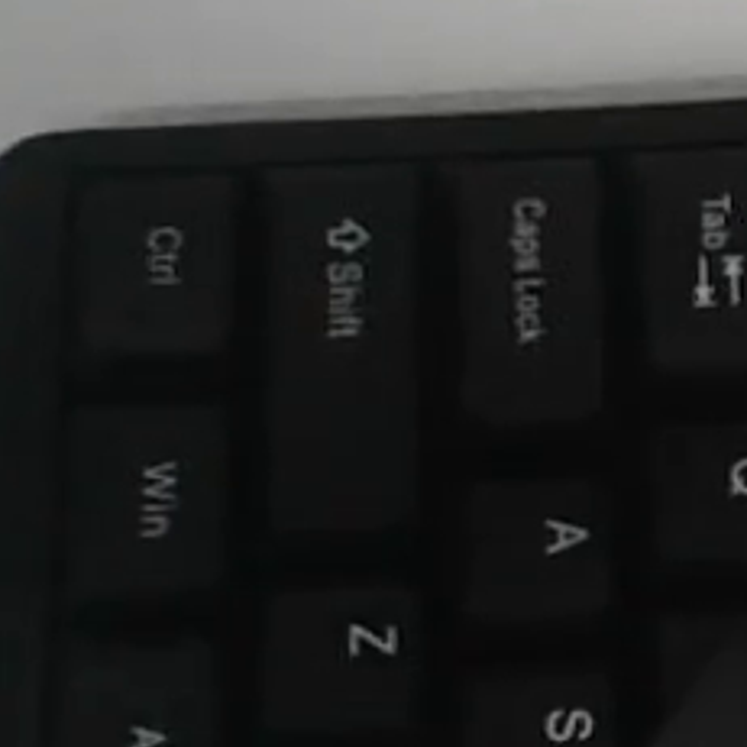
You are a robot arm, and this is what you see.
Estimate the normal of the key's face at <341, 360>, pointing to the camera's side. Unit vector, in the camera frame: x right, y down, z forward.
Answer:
[-0.26, -0.23, -0.94]
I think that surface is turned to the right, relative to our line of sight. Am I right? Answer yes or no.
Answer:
no
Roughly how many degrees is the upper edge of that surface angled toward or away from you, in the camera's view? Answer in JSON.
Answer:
{"direction": "away", "degrees": 14}
